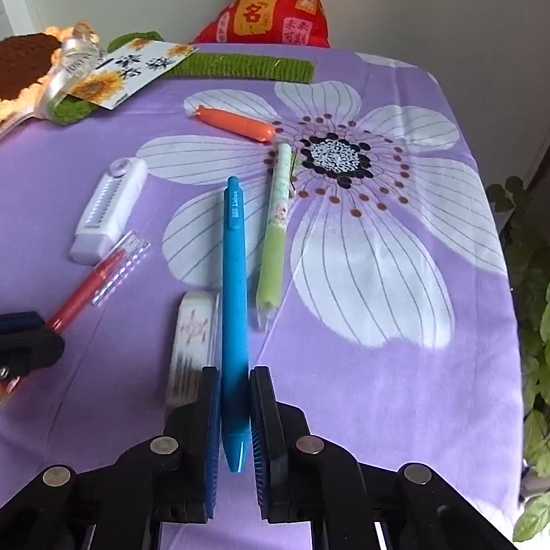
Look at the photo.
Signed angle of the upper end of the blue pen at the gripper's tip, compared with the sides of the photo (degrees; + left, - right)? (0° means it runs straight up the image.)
0
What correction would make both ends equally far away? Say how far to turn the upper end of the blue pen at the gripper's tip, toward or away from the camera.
Turn it 35 degrees toward the camera.
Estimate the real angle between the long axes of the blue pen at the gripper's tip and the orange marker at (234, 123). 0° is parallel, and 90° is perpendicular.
52 degrees.
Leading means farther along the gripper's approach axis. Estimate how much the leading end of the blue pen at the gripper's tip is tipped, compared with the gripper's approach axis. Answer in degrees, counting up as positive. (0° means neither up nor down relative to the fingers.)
40
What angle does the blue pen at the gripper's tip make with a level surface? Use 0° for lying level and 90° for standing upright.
3 degrees.
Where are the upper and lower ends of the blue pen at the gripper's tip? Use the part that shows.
(235, 176) and (235, 472)
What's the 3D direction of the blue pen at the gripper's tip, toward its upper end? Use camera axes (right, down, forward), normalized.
x=-0.07, y=-0.80, z=0.60
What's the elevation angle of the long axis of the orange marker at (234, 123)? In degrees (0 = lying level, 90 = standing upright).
1 degree.
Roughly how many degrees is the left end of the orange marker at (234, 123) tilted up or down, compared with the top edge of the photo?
17 degrees up.
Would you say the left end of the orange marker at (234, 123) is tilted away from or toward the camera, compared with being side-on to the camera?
Away.
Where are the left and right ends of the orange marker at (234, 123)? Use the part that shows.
(194, 111) and (274, 136)
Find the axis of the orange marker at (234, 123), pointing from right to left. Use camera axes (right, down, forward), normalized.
x=-0.83, y=-0.47, z=0.31
